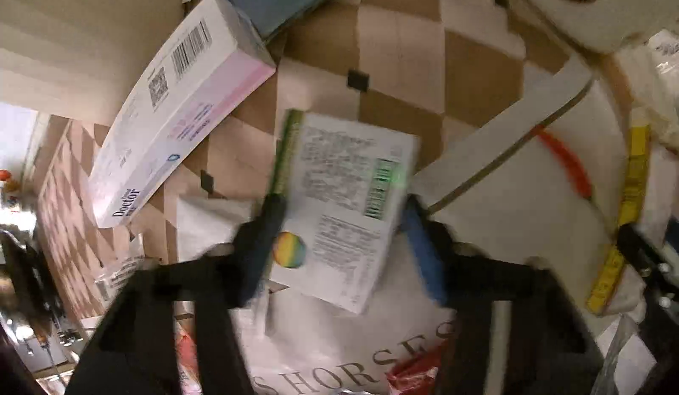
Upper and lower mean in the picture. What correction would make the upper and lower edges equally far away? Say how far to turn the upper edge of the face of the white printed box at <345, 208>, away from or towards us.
Turn it 8 deg away from us
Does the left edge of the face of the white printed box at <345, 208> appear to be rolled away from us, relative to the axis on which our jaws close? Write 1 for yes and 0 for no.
1
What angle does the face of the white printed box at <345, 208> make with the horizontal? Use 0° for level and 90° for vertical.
7 deg
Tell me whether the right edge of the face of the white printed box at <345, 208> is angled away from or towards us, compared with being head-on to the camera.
Towards
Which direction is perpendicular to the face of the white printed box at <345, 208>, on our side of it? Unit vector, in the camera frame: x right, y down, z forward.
x=-0.26, y=0.10, z=-0.96
